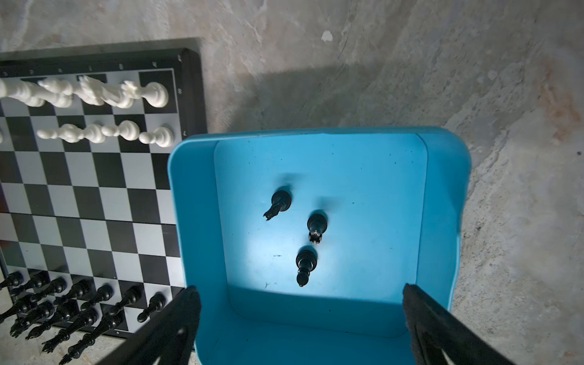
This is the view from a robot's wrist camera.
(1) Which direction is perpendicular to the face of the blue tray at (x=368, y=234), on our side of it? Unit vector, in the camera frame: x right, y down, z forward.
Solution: x=-0.18, y=0.22, z=-0.96
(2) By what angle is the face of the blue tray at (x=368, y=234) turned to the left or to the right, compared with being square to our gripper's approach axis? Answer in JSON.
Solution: {"direction": "left", "degrees": 9}
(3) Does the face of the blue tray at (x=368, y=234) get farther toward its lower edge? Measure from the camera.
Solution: Yes.
